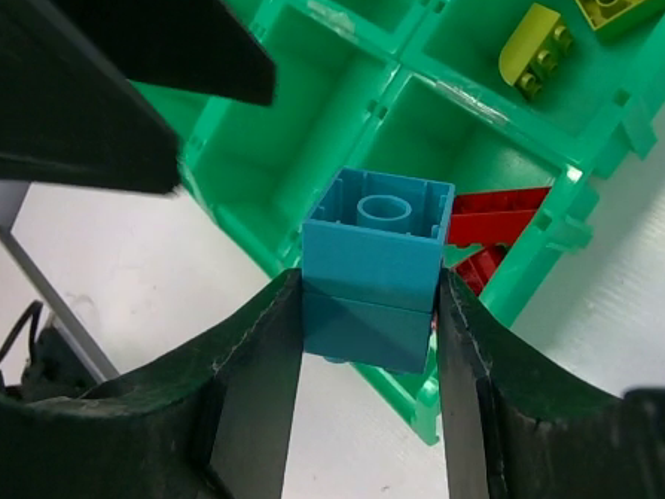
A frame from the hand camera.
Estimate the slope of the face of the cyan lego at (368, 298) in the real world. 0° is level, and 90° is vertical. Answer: 40 degrees.
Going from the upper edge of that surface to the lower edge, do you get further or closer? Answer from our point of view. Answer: Further.
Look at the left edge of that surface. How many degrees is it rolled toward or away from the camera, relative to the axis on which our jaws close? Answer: Away by 8 degrees.
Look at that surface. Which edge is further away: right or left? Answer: Left.
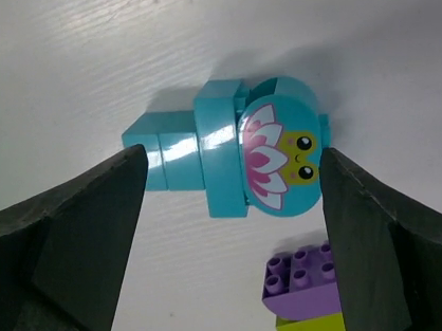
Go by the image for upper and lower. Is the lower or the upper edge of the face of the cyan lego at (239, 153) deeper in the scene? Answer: Lower.
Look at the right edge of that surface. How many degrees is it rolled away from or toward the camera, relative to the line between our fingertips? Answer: Toward by 7 degrees.
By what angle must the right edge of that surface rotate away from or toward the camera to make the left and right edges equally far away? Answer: Turn it away from the camera by 9 degrees.
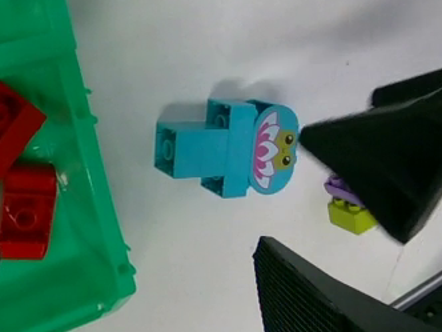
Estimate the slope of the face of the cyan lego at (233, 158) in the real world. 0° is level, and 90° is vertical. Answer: 1 degree.
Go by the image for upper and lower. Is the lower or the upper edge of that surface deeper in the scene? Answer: Lower.
